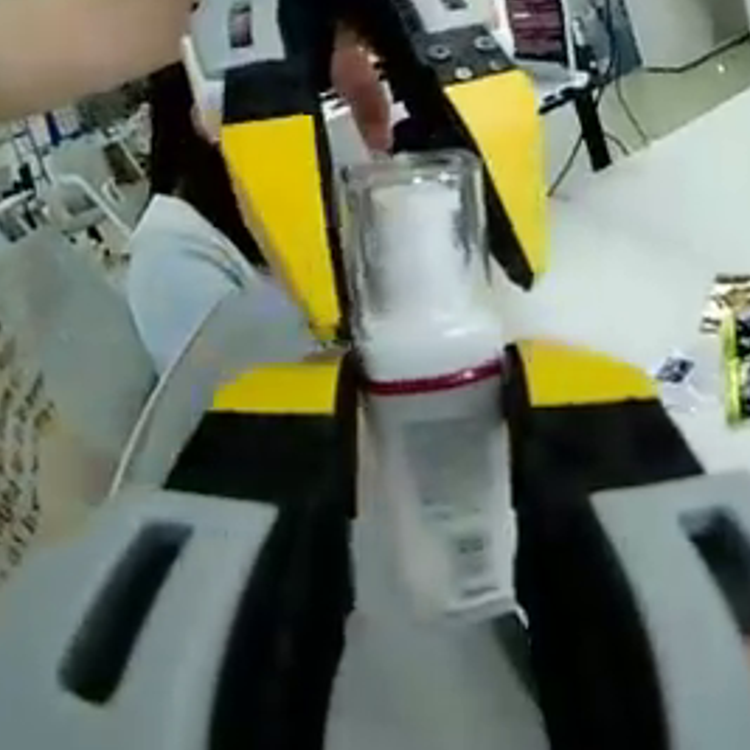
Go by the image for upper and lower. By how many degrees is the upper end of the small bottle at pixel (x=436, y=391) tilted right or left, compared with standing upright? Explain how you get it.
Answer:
Ends: upper (x=408, y=155); lower (x=468, y=620)
Axis, lower to upper (right, down, forward): x=-0.13, y=-0.90, z=-0.42
Up: x=-0.37, y=-0.76, z=-0.53
Result: 16 degrees right.
